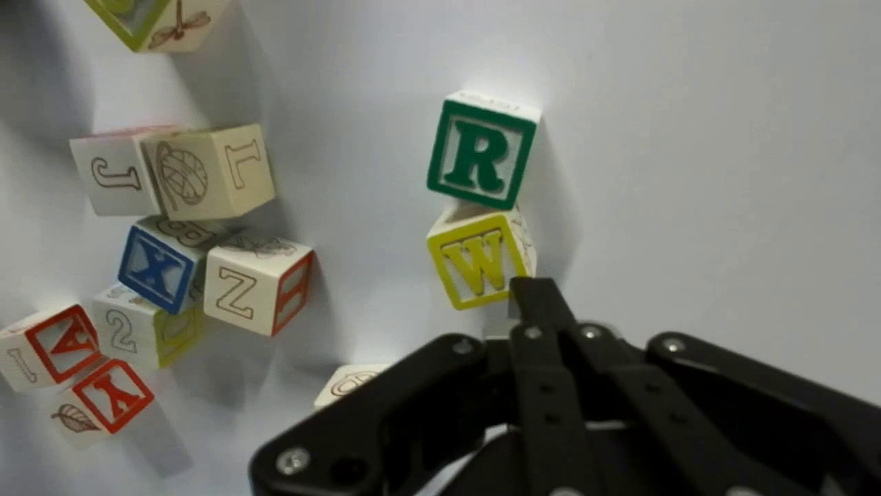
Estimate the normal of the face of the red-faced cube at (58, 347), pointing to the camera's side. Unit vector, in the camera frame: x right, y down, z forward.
[0.93, -0.19, -0.30]

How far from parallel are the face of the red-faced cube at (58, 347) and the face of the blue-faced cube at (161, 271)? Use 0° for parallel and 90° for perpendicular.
90°.

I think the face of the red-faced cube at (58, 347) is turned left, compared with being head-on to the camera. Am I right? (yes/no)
No.

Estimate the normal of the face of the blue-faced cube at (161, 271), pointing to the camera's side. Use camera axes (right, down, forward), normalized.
[-0.24, 0.32, -0.92]

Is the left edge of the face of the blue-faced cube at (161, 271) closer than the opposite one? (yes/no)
No.

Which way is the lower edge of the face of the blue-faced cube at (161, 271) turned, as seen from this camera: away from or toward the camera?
Away from the camera.

